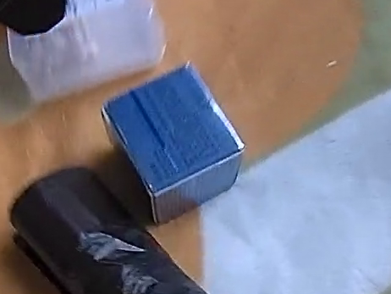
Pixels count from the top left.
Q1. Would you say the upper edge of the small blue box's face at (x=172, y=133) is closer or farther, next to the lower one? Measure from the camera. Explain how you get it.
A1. Normal (right, down, forward): x=0.00, y=-0.40, z=-0.92
Result: farther

